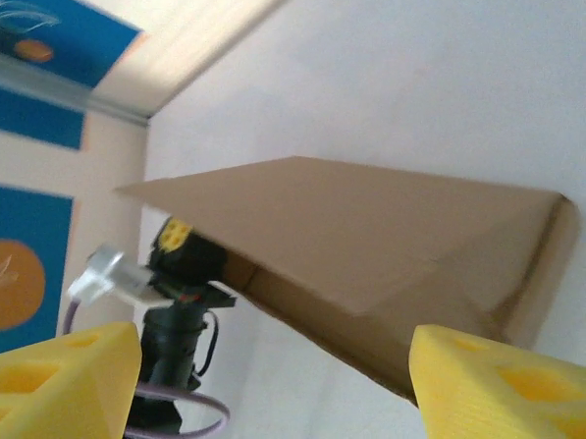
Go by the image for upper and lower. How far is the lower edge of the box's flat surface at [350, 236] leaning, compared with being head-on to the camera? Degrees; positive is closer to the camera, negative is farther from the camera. 70
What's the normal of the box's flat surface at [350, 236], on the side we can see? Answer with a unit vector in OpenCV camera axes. [0.00, -0.95, -0.31]
